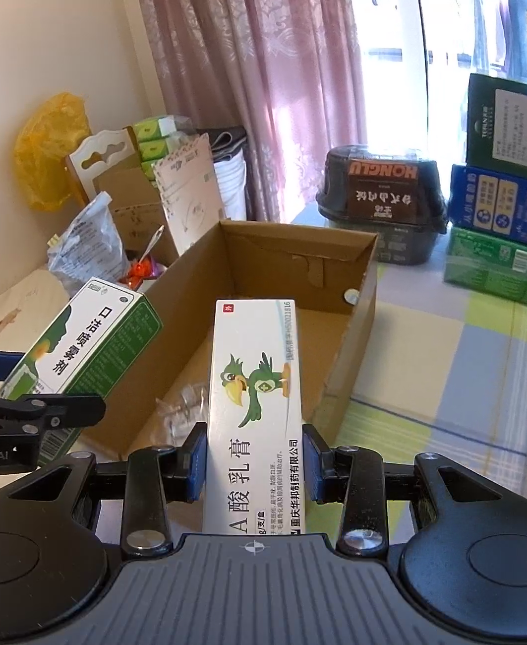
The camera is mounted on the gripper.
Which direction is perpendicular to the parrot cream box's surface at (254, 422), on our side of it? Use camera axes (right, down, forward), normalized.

x=-0.01, y=-0.54, z=-0.84

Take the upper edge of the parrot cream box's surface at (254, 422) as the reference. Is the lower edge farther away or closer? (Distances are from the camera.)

Closer.

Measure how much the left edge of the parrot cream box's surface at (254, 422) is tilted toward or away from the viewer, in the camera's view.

2° away.

